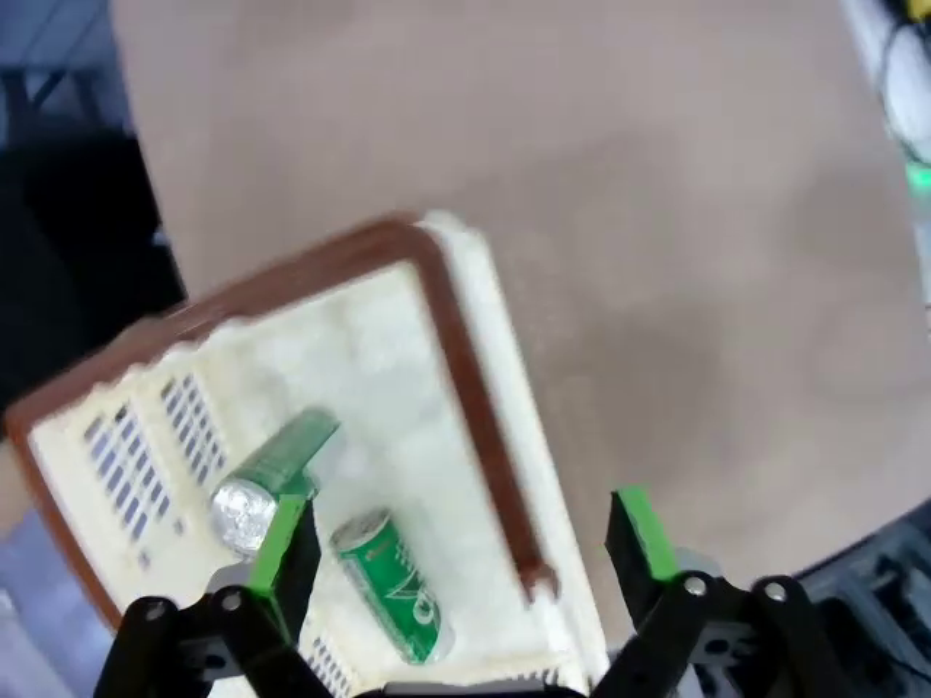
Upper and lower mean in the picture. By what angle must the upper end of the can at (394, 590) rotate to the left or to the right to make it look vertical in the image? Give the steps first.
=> Ends: upper (354, 518); lower (436, 661)
Result: turn it to the right by 30°
